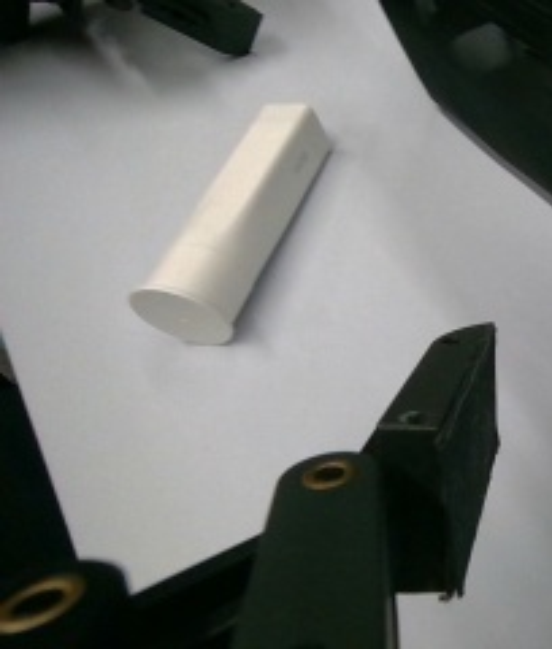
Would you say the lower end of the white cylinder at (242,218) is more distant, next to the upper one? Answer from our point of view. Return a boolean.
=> false
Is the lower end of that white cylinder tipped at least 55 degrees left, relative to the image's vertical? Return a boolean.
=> false
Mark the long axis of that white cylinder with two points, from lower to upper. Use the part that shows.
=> (173,334) and (308,108)
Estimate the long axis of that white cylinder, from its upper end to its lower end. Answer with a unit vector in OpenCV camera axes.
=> x=-0.36, y=0.82, z=-0.45
